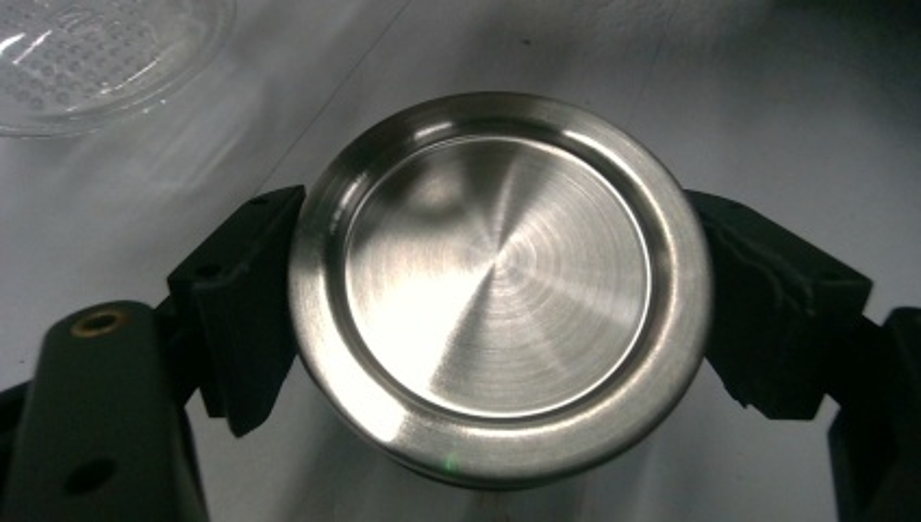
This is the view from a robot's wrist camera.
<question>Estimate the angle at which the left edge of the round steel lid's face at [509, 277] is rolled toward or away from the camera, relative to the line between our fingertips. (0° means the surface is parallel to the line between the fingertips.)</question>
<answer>Away by 1 deg</answer>
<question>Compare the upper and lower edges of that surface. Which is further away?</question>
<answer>Upper</answer>
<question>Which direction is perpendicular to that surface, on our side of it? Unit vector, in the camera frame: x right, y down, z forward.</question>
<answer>x=-0.01, y=-0.34, z=-0.94</answer>
